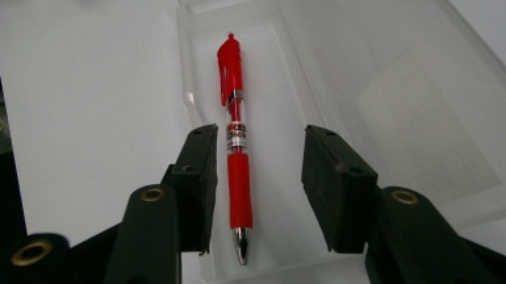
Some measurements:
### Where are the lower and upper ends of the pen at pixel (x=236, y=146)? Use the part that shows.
(x=245, y=264) and (x=228, y=33)

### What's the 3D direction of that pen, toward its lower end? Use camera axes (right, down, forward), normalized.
(0.09, 0.89, -0.44)

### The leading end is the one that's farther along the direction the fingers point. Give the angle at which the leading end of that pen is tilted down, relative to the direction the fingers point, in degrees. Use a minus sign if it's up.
-43

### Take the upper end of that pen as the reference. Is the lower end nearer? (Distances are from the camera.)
yes

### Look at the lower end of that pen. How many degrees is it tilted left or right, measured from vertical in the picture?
4 degrees right

